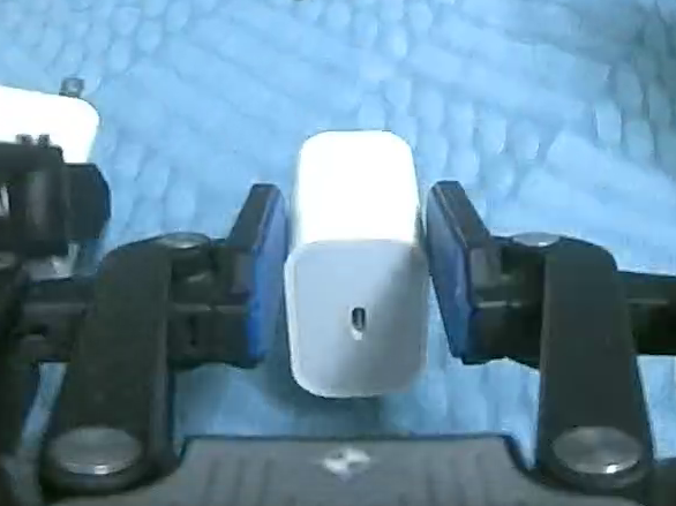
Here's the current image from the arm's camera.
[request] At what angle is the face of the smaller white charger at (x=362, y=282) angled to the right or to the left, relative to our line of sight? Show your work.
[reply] Normal (right, down, forward): x=0.06, y=0.45, z=-0.89
Result: To the right by 6°
